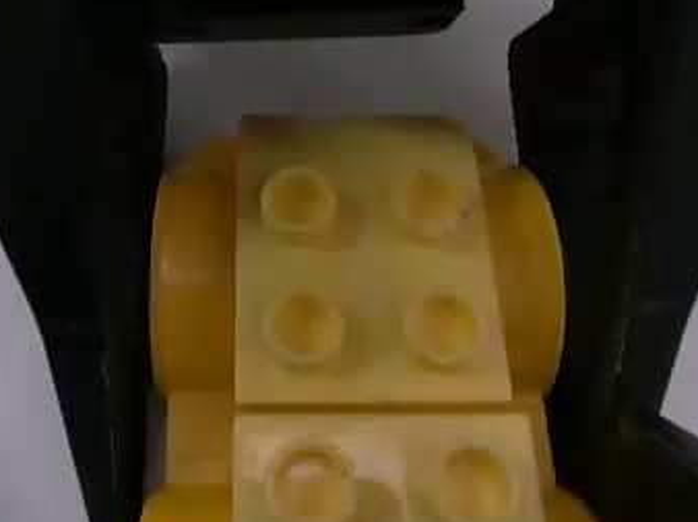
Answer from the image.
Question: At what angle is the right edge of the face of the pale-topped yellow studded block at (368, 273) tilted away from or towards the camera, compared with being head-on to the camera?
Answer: Away from the camera by 7°

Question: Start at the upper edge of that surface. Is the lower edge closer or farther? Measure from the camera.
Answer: Closer

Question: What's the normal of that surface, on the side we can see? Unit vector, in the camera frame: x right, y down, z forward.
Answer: (0.10, -0.35, -0.93)

